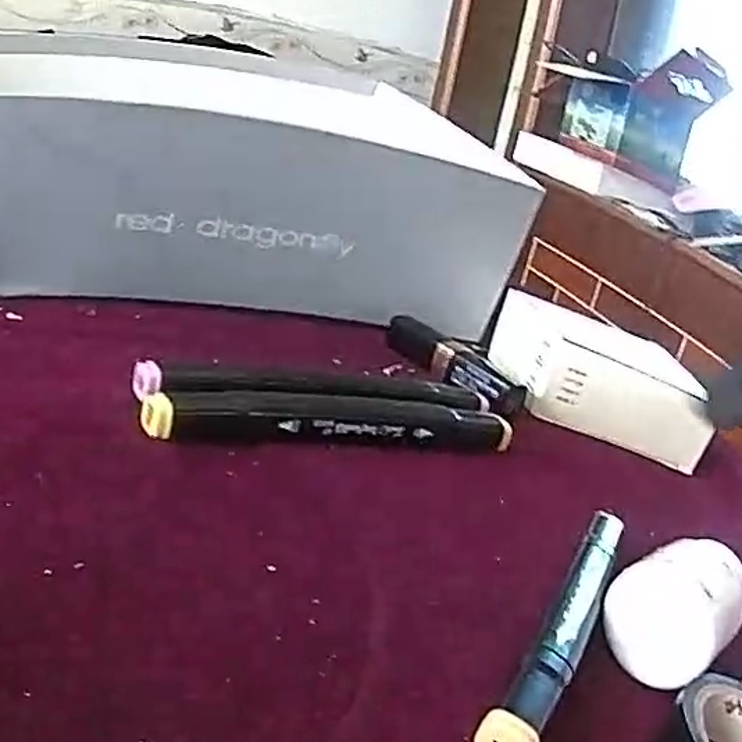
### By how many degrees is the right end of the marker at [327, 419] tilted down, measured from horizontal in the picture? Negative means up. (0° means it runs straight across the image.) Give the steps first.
Ends: right [512, 435]; left [140, 416]
Result: 3

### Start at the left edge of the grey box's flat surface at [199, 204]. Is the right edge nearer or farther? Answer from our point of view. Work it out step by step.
Normal (right, down, forward): x=0.35, y=0.57, z=-0.75
Result: farther

